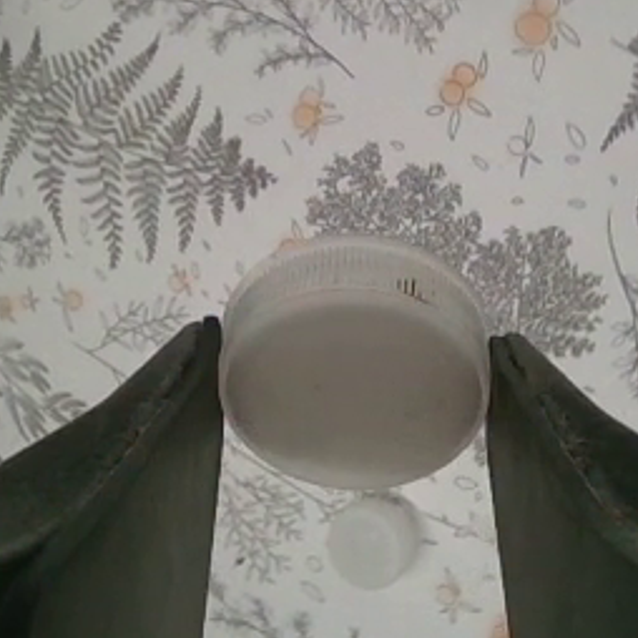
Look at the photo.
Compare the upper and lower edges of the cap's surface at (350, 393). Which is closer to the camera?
The upper edge

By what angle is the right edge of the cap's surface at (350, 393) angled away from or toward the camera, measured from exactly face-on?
1° toward the camera

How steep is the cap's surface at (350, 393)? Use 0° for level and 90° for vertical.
38°

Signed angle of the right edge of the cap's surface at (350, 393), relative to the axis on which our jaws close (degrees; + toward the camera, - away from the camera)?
0

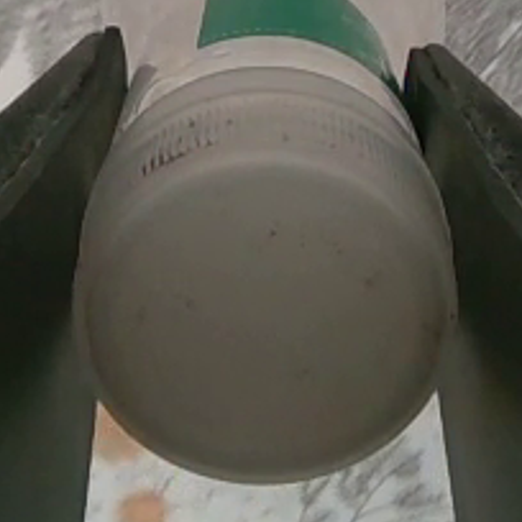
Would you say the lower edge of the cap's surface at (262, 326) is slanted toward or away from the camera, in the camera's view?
Away from the camera

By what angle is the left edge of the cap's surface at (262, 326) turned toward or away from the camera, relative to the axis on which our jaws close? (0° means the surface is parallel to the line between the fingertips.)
1° toward the camera

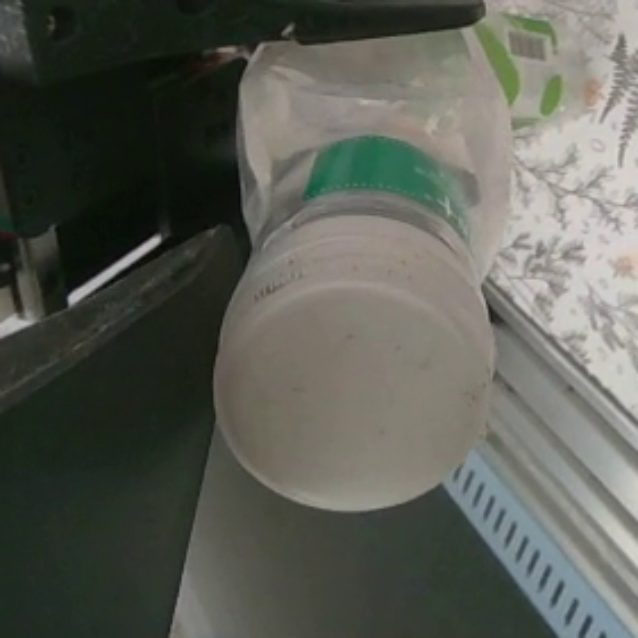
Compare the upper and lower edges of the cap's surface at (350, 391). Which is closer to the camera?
The upper edge

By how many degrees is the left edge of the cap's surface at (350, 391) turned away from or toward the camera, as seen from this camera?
4° away from the camera

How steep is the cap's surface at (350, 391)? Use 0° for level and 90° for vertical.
56°

